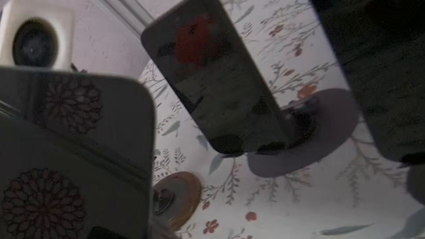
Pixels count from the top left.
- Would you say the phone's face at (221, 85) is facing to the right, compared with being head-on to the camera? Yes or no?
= No
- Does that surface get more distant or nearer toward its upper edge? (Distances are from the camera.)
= Nearer
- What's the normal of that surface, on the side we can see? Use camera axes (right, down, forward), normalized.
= x=-0.45, y=0.68, z=-0.58
